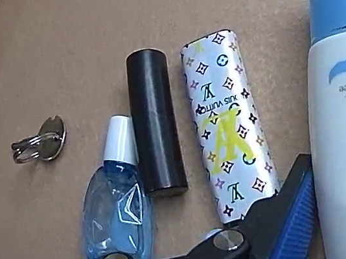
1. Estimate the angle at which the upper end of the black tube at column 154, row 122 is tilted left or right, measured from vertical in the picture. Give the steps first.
Ends: upper column 147, row 49; lower column 166, row 195
Result: left by 7 deg
